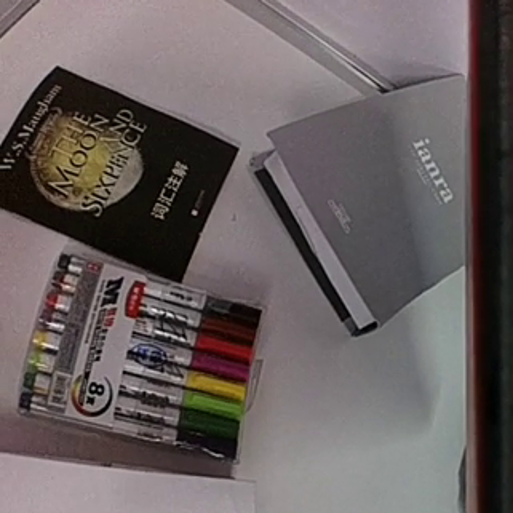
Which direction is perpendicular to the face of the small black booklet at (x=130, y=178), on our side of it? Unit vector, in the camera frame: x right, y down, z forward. x=0.31, y=-0.33, z=-0.89
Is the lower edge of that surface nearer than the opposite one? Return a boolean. True
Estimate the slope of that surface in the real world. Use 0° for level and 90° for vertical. 1 deg.
